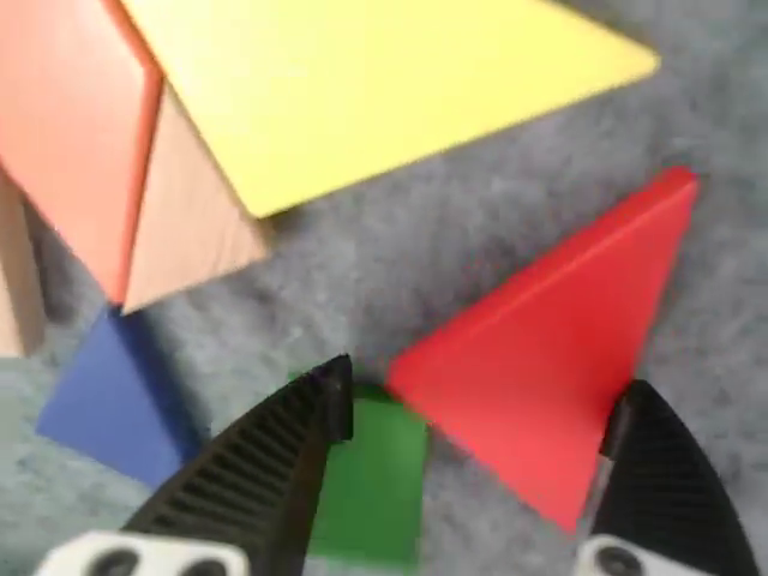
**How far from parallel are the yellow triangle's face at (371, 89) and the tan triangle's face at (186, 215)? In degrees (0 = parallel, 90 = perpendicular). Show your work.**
Normal (right, down, forward): x=-0.06, y=0.57, z=-0.82
Other normal: x=-0.05, y=0.53, z=-0.84
Result: 2 deg

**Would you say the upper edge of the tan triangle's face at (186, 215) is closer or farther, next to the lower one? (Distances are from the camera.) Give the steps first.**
Normal (right, down, forward): x=-0.05, y=0.53, z=-0.84
Result: closer

